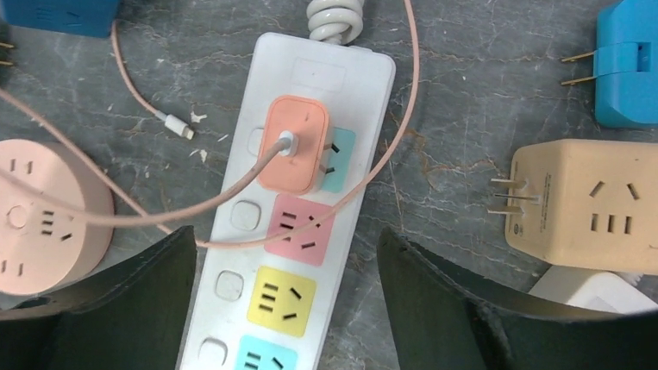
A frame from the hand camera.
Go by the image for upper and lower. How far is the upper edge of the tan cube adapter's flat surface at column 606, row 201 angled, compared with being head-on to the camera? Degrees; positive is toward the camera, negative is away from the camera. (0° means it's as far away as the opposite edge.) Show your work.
Normal (right, down, forward): [-0.08, 0.01, -1.00]
Result: 3
